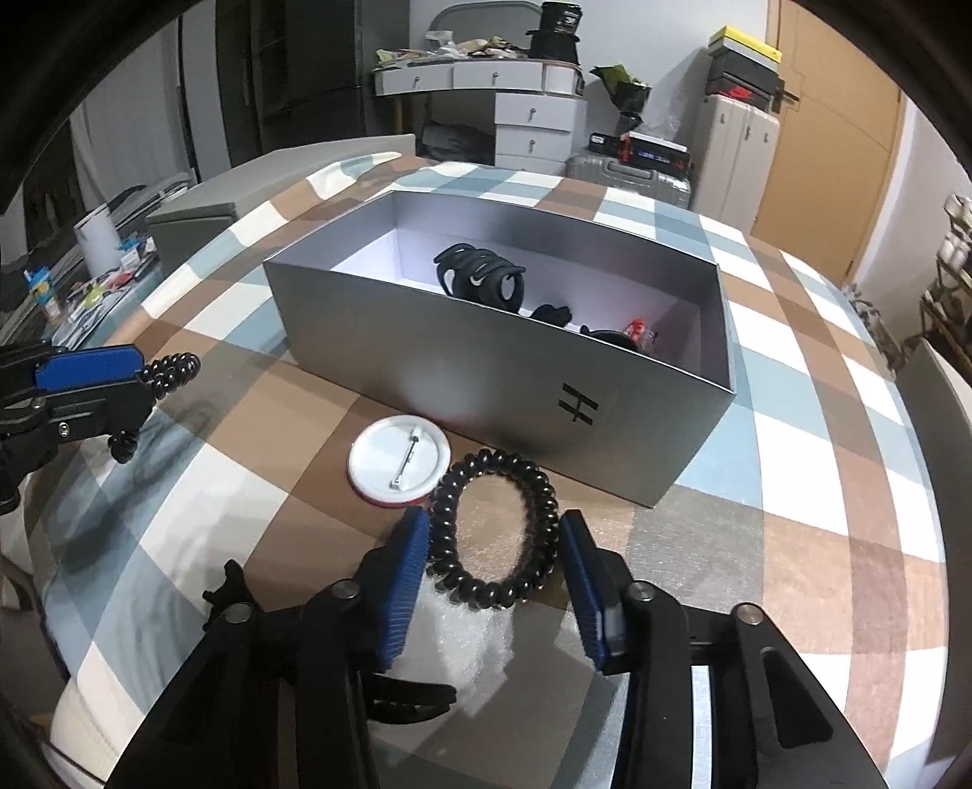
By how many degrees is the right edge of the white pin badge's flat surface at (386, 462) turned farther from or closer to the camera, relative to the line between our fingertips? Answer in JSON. {"direction": "farther", "degrees": 3}
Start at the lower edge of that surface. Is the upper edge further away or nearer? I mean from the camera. Further away.
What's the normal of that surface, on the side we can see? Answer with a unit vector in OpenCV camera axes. x=0.03, y=-0.70, z=-0.71
